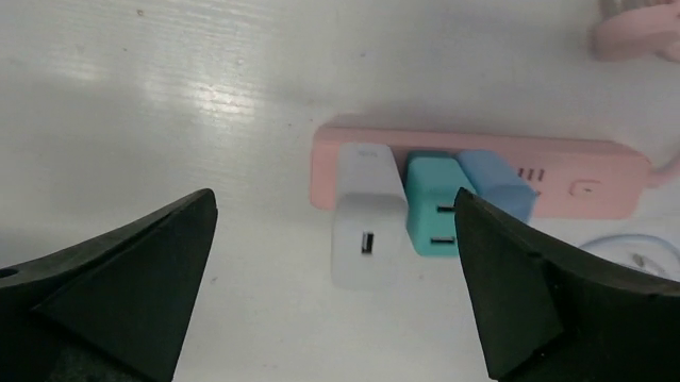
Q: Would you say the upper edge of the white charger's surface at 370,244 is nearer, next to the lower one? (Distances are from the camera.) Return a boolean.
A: True
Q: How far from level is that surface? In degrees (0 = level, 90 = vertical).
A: 2°
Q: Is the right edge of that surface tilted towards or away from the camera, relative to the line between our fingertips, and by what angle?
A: Away from the camera by 4°
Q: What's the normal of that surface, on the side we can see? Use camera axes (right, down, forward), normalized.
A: (0.04, 0.50, -0.86)
